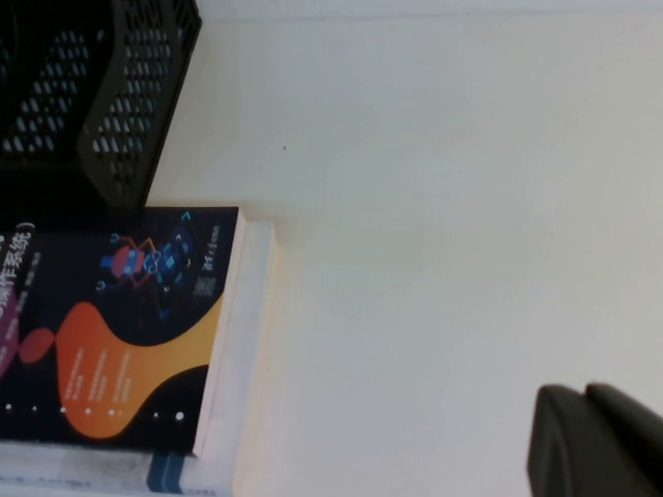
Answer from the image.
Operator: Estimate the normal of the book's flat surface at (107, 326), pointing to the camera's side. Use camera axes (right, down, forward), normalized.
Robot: [-0.09, -0.51, -0.86]
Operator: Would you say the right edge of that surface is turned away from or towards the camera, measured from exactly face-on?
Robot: towards
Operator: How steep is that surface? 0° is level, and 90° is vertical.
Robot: 1°
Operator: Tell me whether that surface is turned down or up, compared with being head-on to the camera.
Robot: up
